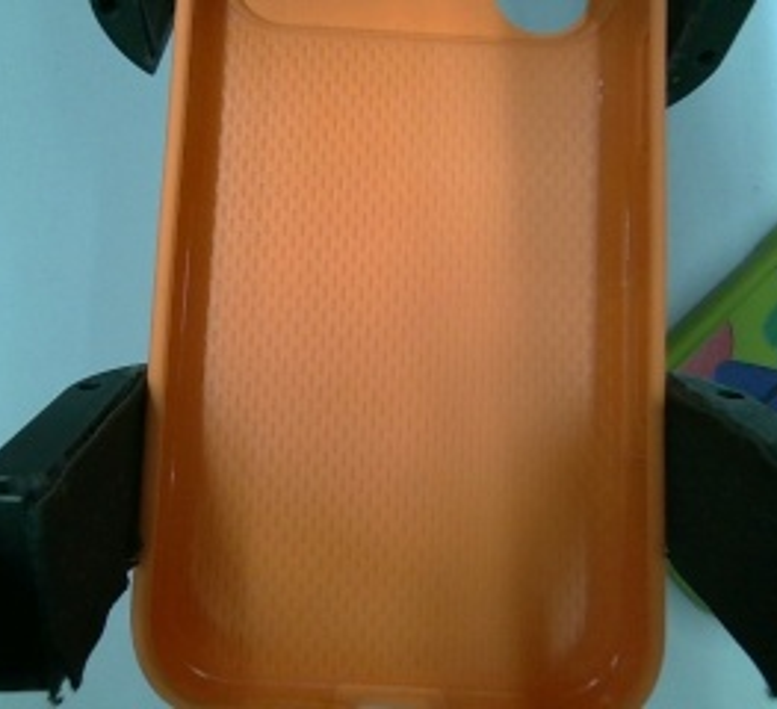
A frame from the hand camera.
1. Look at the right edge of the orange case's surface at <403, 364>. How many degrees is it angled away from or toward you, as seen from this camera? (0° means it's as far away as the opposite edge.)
8 degrees away from me
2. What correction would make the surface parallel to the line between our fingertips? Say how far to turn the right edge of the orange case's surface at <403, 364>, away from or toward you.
Turn it 1 degree toward me
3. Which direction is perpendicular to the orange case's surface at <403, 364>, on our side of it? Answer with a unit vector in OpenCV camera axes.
(0.11, -0.14, -0.98)
